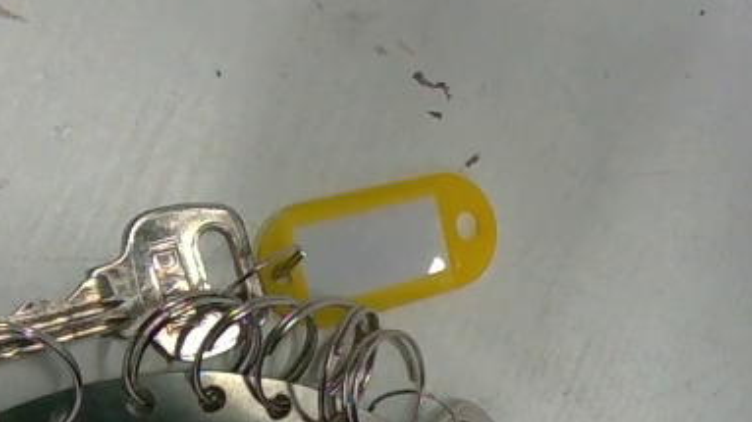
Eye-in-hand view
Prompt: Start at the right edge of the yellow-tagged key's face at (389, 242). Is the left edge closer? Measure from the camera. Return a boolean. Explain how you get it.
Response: Normal (right, down, forward): [0.44, -0.07, -0.90]
Result: true

